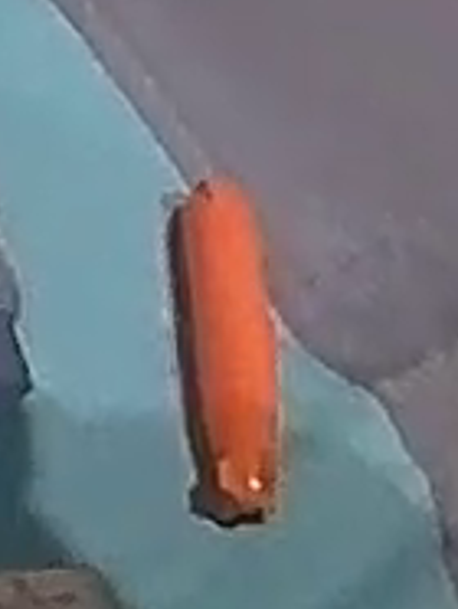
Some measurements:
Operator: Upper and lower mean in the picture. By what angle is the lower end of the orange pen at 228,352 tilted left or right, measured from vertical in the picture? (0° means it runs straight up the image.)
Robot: 5 degrees right
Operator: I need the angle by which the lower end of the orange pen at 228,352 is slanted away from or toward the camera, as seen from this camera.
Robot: 40 degrees toward the camera
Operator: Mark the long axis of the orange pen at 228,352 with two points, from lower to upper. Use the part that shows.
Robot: 240,526 and 209,178
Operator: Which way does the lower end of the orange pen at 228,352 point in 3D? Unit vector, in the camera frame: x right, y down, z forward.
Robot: x=0.13, y=0.75, z=-0.65
